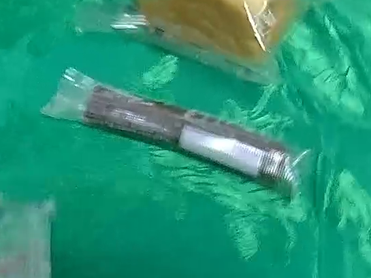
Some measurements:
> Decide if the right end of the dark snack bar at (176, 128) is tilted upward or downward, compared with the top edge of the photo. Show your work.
Ends: right (300, 177); left (47, 92)
Result: down
